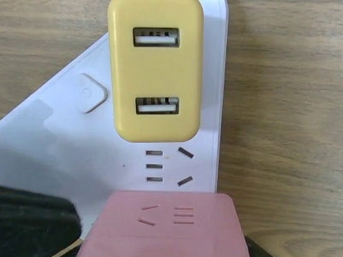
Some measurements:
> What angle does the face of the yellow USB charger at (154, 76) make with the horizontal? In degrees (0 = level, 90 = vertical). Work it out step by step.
Normal (right, down, forward): x=0.00, y=0.21, z=-0.98
Up: x=-0.31, y=0.20, z=-0.93
Result: 18°.
